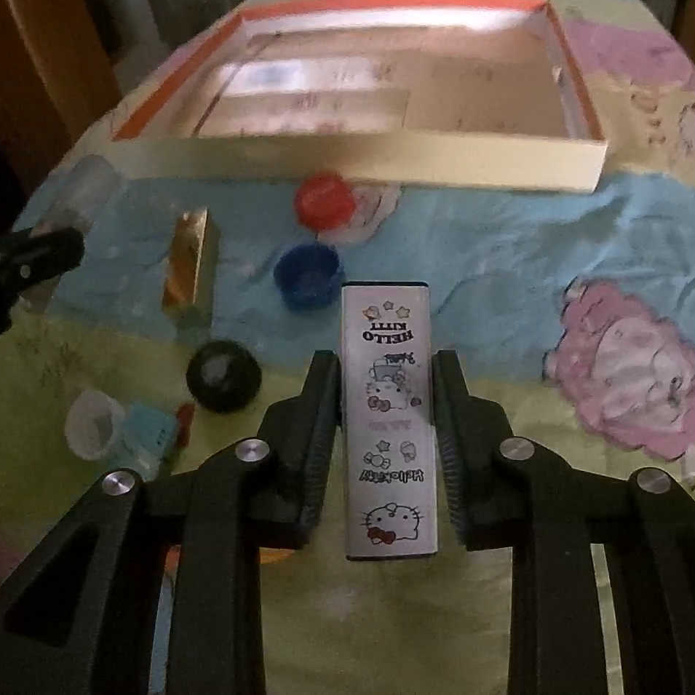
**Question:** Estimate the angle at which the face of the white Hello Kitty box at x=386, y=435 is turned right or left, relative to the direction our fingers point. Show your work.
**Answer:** Normal (right, down, forward): x=-0.13, y=-0.28, z=-0.95
Fingers: x=0.08, y=-0.46, z=0.88
Result: left by 4°

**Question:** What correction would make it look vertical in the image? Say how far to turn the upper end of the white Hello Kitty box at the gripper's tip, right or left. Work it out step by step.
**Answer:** Ends: upper x=385, y=282; lower x=391, y=558
Result: turn it right by 1°

